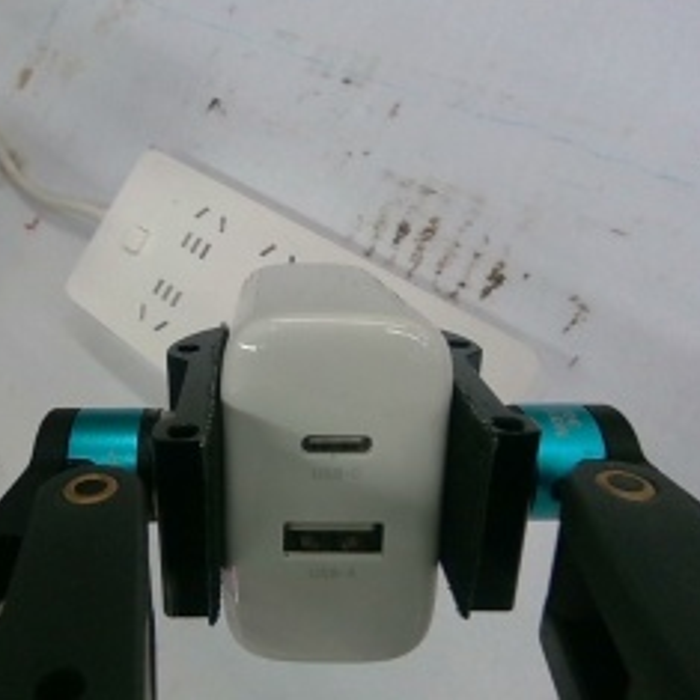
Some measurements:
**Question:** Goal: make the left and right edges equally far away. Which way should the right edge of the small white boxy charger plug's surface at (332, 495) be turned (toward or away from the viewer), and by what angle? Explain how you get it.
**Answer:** Normal (right, down, forward): x=0.14, y=0.25, z=-0.96
Result: Turn it 7 degrees toward the viewer.

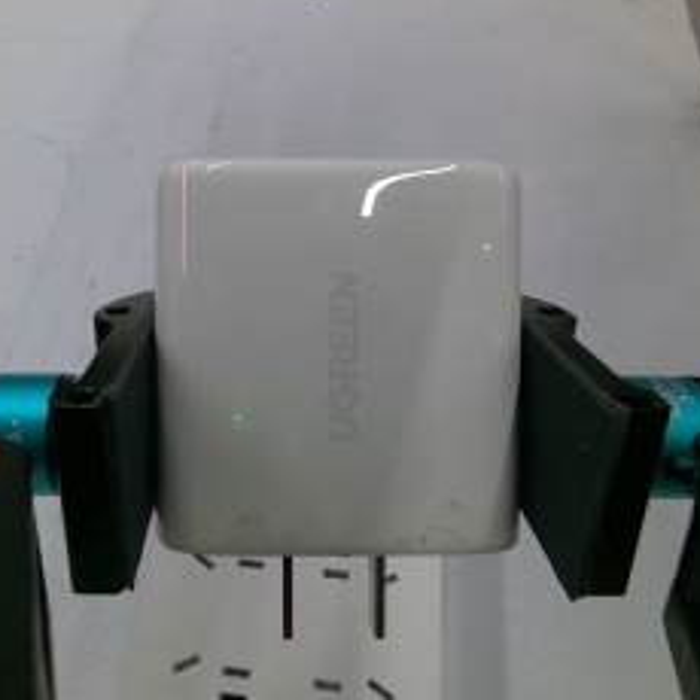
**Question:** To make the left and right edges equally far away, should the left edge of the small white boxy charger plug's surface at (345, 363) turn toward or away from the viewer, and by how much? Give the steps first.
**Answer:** Normal (right, down, forward): x=0.10, y=0.09, z=-0.99
Result: Turn it 5 degrees away from the viewer.

